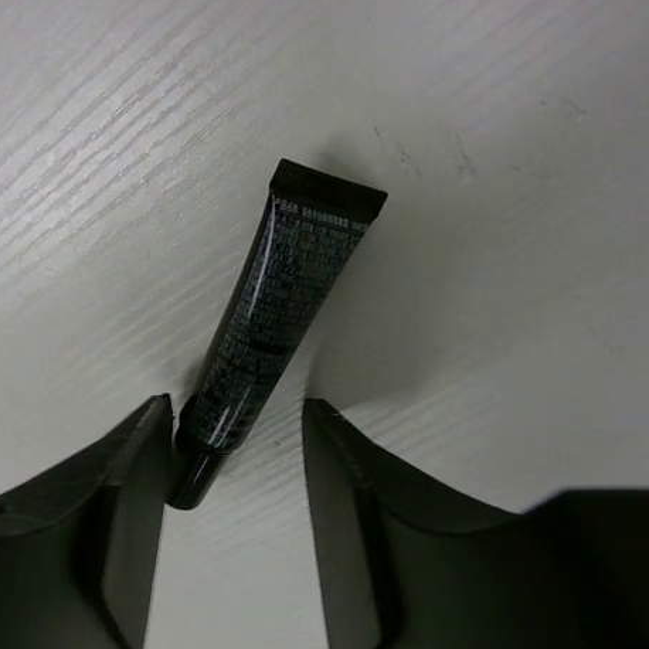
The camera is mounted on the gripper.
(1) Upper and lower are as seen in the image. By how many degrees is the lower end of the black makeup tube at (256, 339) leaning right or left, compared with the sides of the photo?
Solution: Left by 26 degrees.
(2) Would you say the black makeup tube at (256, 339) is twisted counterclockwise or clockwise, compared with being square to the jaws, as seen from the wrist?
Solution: Clockwise.
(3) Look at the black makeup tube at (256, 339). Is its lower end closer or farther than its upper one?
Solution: Farther.
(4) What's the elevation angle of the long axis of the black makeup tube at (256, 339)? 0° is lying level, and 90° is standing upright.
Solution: 4 degrees.
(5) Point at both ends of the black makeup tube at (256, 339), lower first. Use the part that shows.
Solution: (173, 506) and (338, 171)
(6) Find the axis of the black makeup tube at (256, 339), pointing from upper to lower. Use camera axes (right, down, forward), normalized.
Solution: [-0.45, 0.83, 0.33]
